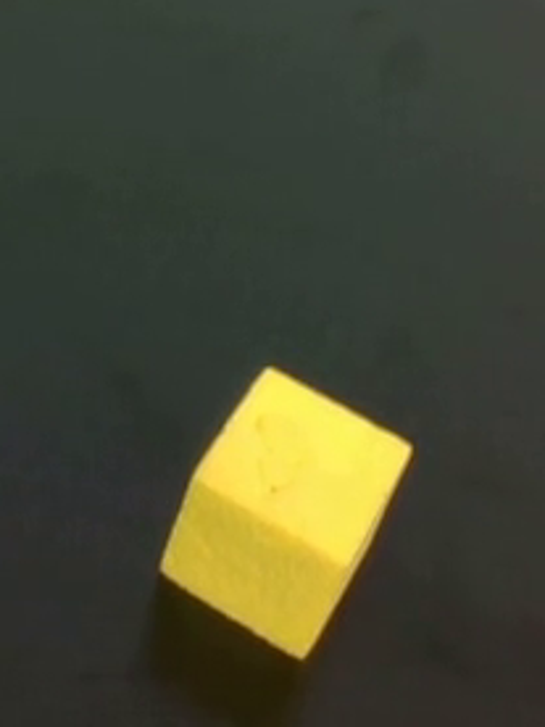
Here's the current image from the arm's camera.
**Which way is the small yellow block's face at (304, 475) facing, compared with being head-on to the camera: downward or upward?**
Up

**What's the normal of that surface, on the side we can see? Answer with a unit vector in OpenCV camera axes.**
x=0.27, y=-0.63, z=-0.73

